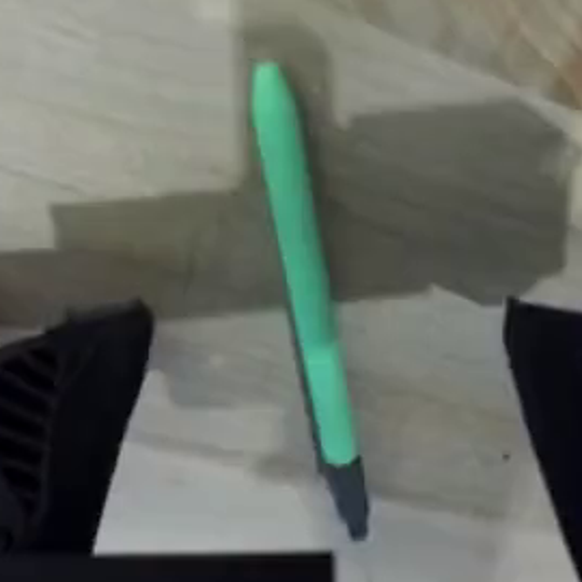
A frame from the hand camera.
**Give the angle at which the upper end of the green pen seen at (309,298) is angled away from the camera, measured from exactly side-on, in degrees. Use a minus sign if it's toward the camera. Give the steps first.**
Ends: upper (265,62); lower (355,540)
Axis, lower to upper (right, down, forward): (-0.17, -0.85, -0.49)
Result: -33

